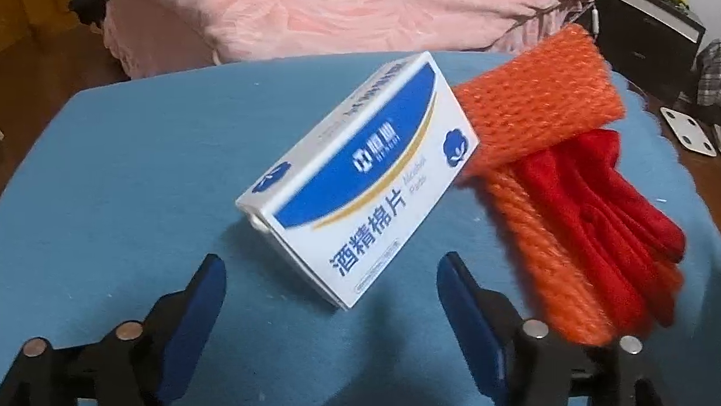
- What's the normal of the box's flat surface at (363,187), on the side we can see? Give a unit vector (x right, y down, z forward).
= x=0.59, y=0.11, z=-0.80
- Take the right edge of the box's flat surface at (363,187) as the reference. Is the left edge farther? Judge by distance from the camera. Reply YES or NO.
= NO
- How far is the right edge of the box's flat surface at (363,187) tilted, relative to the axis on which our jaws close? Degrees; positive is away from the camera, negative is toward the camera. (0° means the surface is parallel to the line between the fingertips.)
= 31
